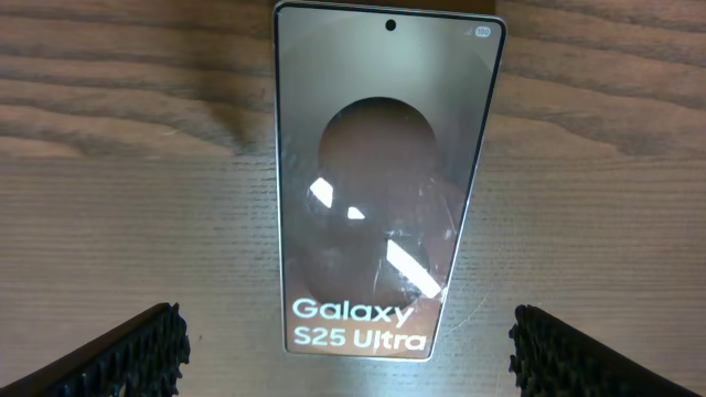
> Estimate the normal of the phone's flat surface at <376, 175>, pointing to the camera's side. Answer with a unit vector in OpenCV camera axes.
(0.00, 0.45, -0.89)
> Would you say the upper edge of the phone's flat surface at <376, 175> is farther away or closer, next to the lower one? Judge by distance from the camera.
Closer.
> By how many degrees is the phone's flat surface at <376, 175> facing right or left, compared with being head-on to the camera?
3 degrees right.
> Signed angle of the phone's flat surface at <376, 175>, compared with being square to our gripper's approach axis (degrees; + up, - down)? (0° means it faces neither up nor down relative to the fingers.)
-1
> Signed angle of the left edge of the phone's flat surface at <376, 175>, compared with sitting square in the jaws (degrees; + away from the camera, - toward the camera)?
0
